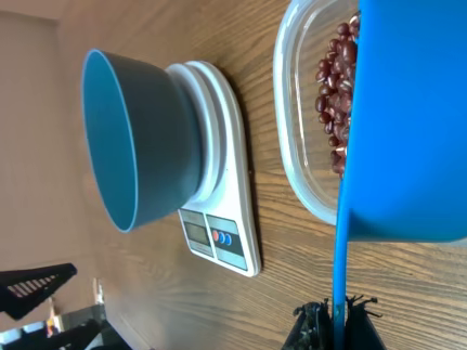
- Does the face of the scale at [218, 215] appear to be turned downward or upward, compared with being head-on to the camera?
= down
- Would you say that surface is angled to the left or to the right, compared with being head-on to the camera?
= left
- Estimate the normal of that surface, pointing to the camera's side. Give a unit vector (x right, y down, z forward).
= (-0.86, 0.20, -0.47)
